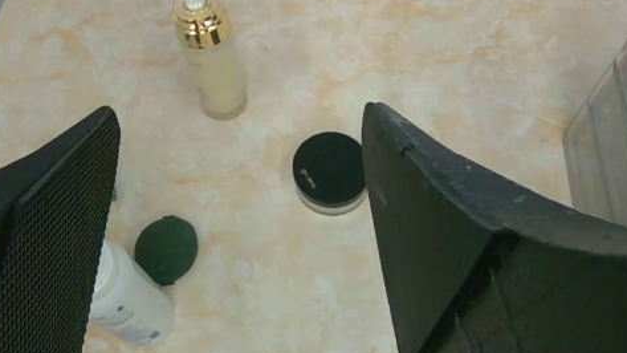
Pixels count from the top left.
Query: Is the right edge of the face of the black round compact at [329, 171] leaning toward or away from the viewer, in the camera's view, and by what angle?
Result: 1 degree toward.
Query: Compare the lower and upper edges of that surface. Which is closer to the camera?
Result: Lower.
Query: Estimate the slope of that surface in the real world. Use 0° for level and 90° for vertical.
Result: 2 degrees.
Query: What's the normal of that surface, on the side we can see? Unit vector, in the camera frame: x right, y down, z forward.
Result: x=-0.03, y=-0.37, z=-0.93
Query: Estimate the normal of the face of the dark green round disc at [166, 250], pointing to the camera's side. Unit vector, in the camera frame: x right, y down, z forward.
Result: x=-0.03, y=-0.37, z=-0.93
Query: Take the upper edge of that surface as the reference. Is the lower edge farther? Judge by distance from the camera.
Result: Nope.
